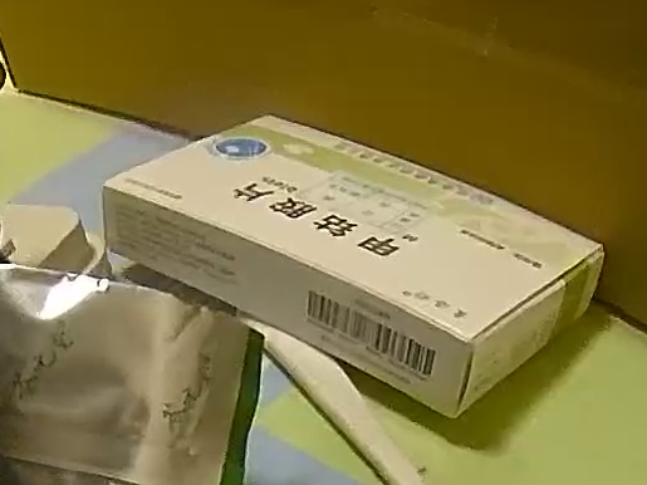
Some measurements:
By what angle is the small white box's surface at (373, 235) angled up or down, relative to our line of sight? 57 degrees up.
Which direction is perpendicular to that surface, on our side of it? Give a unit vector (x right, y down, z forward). x=0.02, y=-0.83, z=-0.55
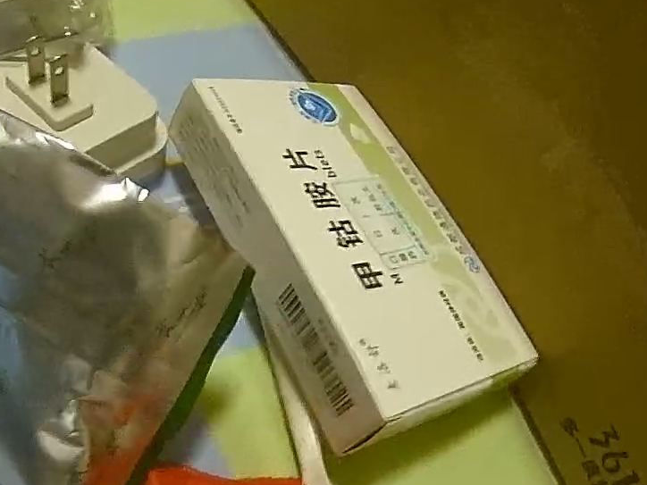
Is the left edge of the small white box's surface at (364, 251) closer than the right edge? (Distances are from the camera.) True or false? True.
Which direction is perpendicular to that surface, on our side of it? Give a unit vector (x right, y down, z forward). x=0.37, y=-0.58, z=-0.72
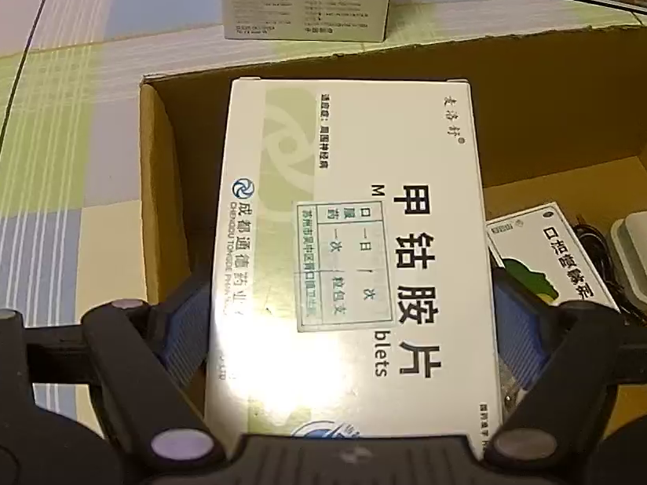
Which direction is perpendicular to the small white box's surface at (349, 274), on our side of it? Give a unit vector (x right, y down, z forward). x=-0.01, y=-0.37, z=-0.93
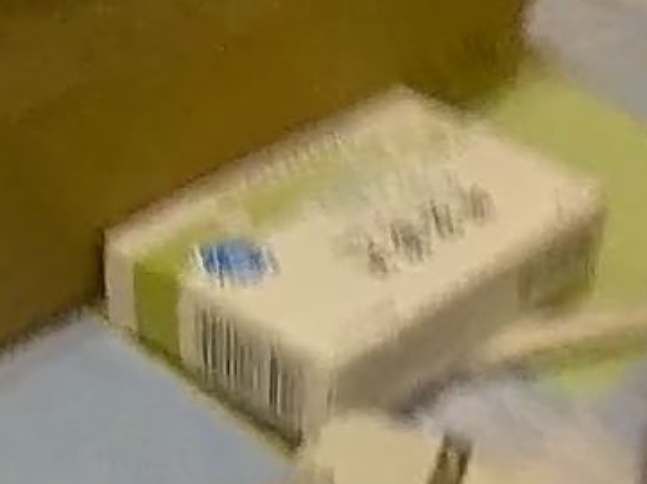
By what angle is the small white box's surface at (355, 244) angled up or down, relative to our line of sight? 55 degrees up.
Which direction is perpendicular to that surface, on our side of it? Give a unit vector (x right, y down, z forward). x=0.13, y=-0.81, z=-0.57
